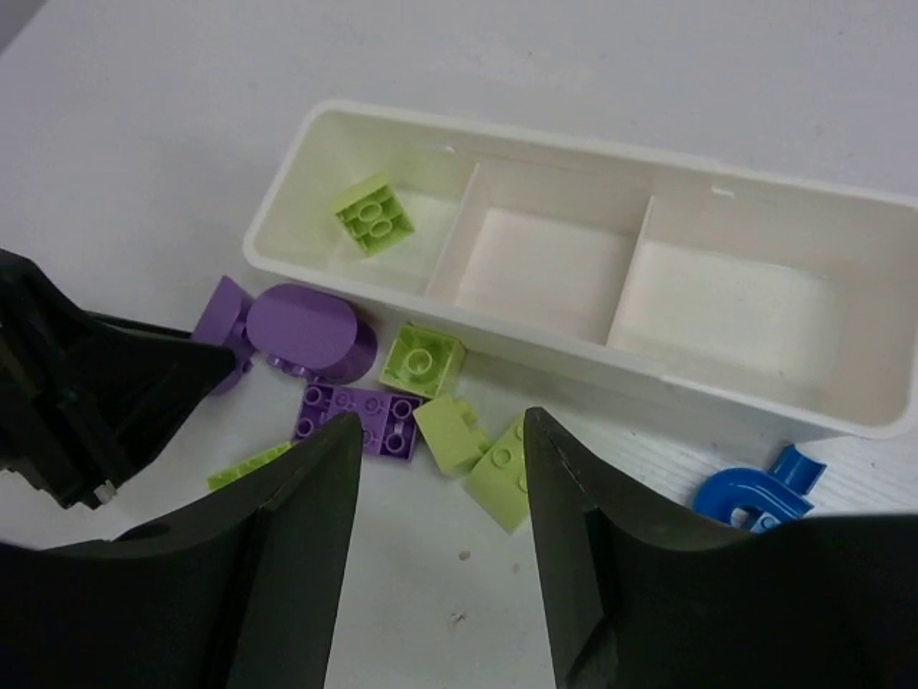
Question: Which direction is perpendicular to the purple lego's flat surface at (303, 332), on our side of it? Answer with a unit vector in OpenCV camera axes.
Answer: [-0.21, -0.32, -0.93]

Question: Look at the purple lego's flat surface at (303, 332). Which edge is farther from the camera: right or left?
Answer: the left edge

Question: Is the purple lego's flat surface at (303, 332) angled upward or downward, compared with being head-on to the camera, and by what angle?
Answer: upward by 22°

